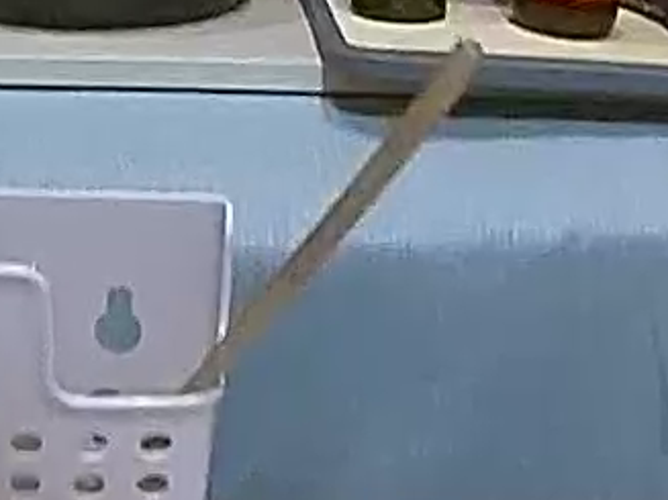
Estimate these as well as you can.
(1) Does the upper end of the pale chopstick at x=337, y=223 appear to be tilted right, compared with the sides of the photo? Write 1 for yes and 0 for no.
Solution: 1
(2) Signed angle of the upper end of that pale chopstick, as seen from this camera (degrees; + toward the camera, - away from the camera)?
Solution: 33
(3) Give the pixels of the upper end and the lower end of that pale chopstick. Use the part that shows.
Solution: x=477, y=43 and x=187, y=395
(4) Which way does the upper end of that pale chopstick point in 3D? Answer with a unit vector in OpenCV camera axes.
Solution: x=0.56, y=-0.63, z=-0.54
